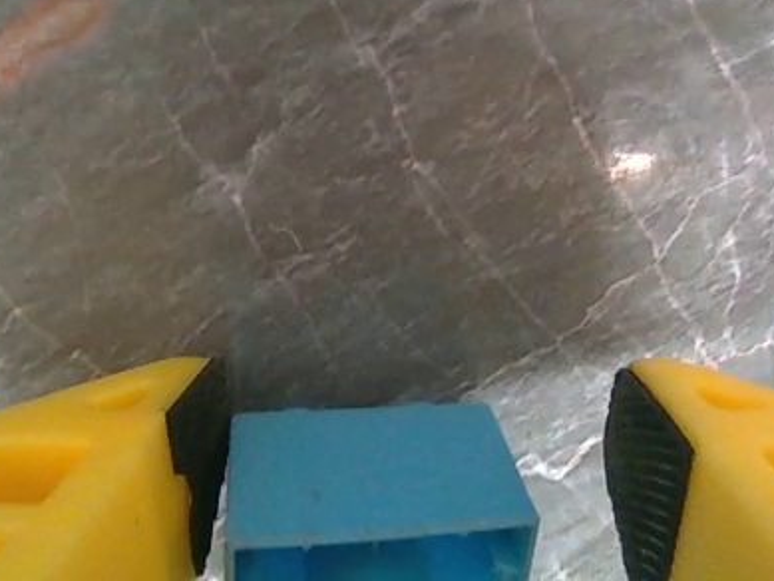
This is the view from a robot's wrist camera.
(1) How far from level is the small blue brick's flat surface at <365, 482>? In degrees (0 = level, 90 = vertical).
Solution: 87°
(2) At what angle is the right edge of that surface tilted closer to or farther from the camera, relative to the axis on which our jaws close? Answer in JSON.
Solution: {"direction": "farther", "degrees": 7}
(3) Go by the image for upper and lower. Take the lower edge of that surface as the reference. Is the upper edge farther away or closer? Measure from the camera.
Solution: farther away
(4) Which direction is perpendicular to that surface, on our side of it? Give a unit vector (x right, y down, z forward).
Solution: x=0.10, y=-0.88, z=-0.46
